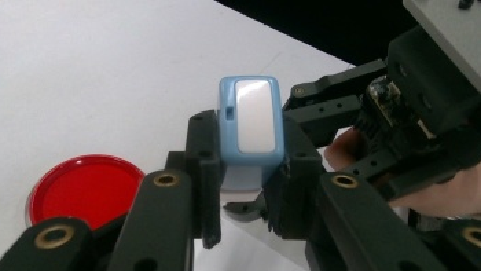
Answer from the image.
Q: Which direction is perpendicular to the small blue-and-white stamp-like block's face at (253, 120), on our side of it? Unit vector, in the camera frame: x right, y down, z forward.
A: x=0.05, y=-0.36, z=-0.93
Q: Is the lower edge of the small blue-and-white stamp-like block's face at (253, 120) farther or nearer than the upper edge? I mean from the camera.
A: Nearer
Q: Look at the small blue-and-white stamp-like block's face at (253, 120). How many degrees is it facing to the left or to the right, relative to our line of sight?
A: Right by 5 degrees
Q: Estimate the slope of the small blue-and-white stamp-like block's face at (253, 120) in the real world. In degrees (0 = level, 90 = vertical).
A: 30 degrees
